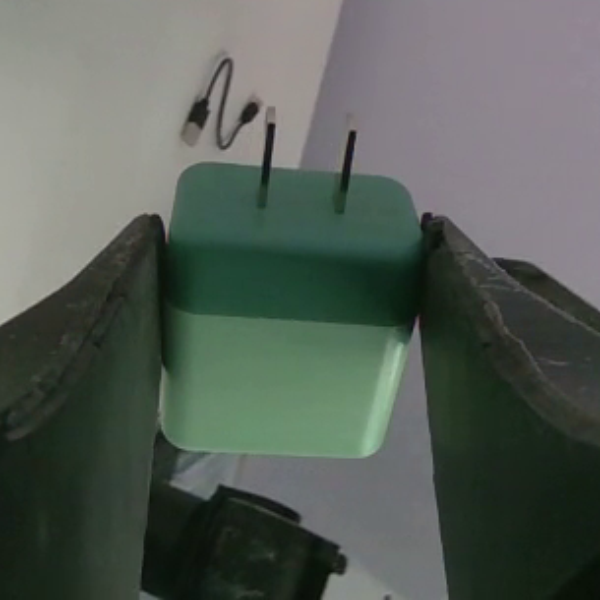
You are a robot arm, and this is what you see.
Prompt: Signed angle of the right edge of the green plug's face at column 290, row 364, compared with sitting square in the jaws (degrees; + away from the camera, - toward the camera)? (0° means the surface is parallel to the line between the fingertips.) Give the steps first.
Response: Normal (right, down, forward): (0.06, 0.64, -0.76)
Line between the fingertips: (1.00, 0.00, -0.01)
Result: 3

